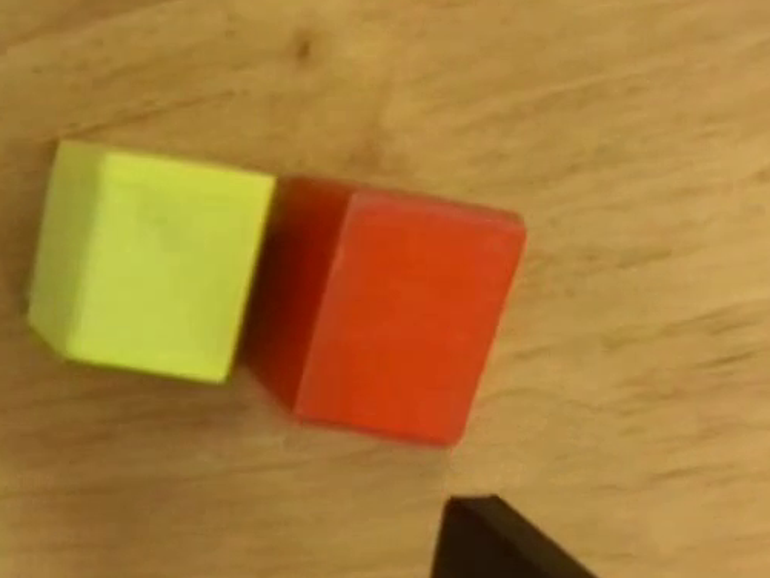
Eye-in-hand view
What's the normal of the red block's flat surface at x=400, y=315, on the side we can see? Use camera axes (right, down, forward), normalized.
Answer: [0.31, 0.16, -0.94]
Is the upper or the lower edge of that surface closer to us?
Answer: upper
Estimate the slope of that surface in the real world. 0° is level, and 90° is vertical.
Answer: 1 degree
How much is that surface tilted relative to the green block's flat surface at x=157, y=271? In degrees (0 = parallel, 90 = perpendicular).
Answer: 2 degrees
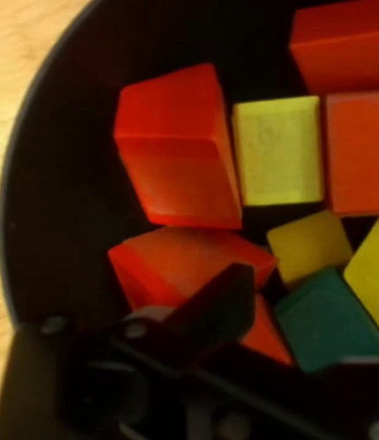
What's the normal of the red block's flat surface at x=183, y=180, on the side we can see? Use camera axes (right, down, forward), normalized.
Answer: [-0.28, 0.55, -0.78]
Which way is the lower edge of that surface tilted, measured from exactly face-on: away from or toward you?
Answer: away
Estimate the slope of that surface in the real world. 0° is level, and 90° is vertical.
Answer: 27 degrees
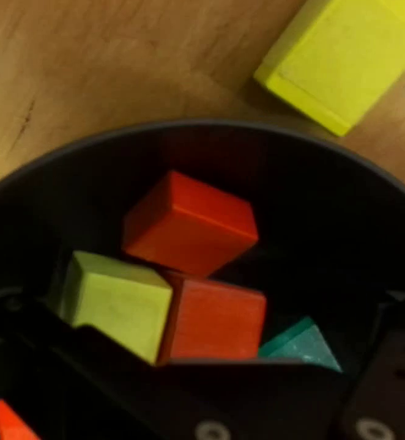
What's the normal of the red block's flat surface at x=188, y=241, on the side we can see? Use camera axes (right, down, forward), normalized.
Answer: [0.12, 0.70, -0.70]
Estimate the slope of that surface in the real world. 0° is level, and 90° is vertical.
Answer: 19 degrees
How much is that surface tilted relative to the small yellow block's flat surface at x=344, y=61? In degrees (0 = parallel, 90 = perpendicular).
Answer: 20 degrees
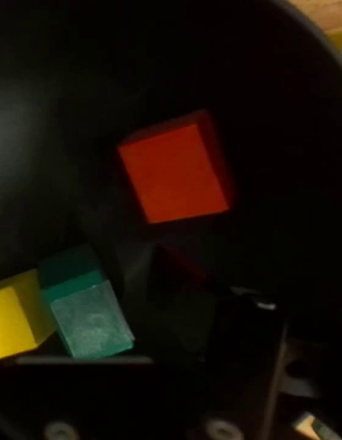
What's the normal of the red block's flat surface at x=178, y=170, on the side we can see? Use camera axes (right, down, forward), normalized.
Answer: [-0.21, 0.44, -0.87]
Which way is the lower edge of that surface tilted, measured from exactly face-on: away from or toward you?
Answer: away
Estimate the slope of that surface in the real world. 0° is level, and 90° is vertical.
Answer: 29 degrees
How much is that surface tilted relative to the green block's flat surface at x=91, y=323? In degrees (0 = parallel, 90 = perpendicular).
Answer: 32 degrees
